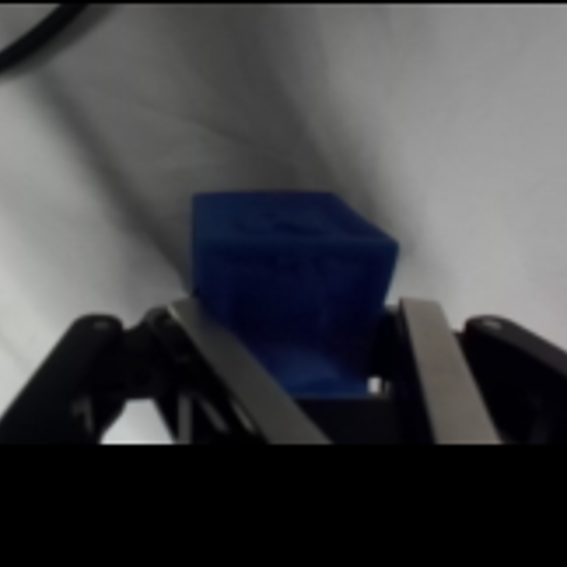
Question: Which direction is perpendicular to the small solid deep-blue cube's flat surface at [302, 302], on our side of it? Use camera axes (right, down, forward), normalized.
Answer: x=0.22, y=0.35, z=-0.91

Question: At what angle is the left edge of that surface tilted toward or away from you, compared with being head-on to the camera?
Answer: toward me by 16°

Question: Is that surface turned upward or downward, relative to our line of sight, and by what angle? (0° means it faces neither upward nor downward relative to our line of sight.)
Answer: downward by 24°

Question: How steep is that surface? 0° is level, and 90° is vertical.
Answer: 5°

